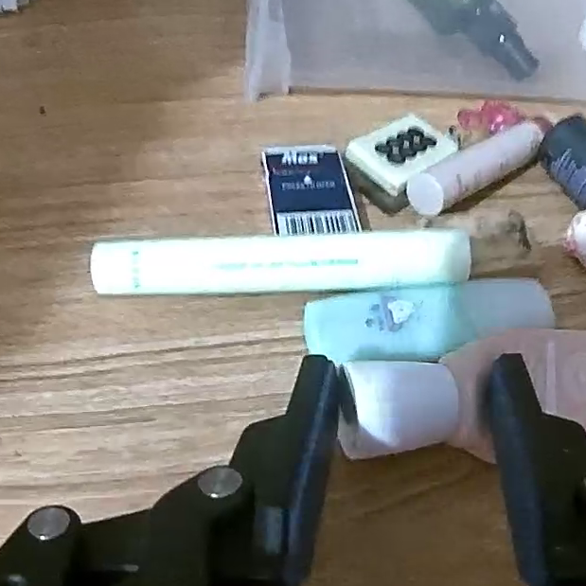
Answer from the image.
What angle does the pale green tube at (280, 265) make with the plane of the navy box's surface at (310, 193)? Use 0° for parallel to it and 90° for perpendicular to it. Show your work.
Ends: right (472, 258); left (90, 270)
Axis, left to right (right, down, forward): x=1.00, y=-0.04, z=-0.04
Other normal: x=0.04, y=-0.59, z=-0.81
Result: 5 degrees

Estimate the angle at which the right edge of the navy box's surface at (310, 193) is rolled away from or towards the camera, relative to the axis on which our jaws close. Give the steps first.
Normal (right, down, forward): x=0.04, y=-0.59, z=-0.81
Line between the fingertips: x=0.98, y=0.02, z=-0.19
Result: away by 11 degrees

